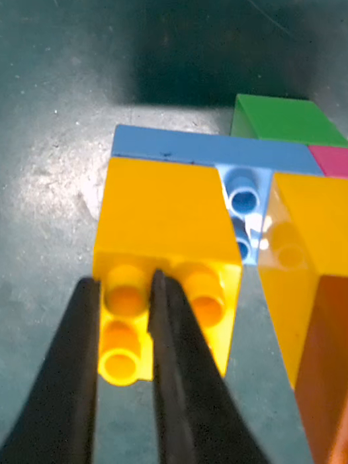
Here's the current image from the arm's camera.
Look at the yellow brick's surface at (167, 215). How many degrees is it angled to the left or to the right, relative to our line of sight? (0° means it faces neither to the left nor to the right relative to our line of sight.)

to the right by 8°

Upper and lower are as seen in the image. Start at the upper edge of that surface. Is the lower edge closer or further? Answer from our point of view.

closer

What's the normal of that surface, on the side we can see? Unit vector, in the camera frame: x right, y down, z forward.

[0.09, -0.79, -0.60]

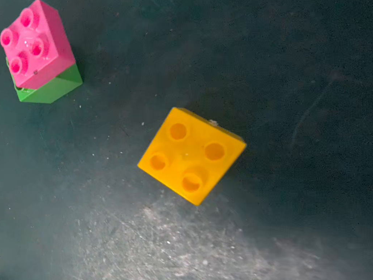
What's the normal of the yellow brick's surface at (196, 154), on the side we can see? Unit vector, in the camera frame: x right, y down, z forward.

[-0.08, 0.02, -1.00]

